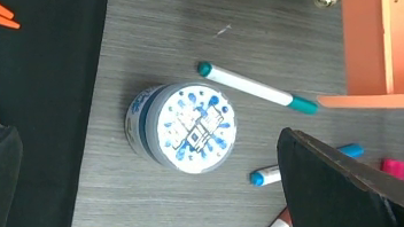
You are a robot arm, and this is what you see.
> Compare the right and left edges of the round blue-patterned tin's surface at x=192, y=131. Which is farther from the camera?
Right.
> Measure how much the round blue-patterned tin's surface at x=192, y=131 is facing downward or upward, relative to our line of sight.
Down by 3°.
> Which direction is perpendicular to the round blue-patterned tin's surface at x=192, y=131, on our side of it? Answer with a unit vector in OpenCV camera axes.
[0.43, 0.02, -0.90]
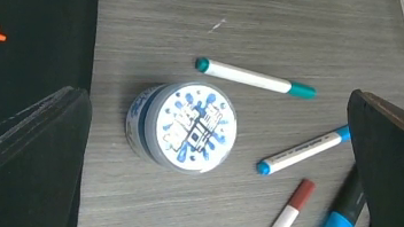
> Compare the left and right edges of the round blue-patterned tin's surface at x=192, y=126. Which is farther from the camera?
Right.
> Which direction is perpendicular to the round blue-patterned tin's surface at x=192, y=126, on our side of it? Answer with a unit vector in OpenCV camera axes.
[0.41, 0.02, -0.91]
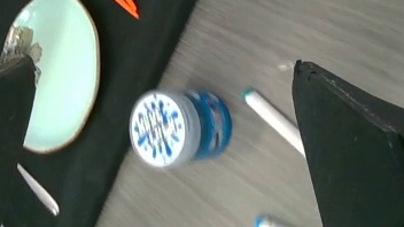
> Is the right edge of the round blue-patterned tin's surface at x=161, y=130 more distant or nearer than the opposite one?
Nearer.
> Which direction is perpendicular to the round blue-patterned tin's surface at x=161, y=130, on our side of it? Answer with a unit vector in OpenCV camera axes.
[-0.57, 0.03, -0.82]
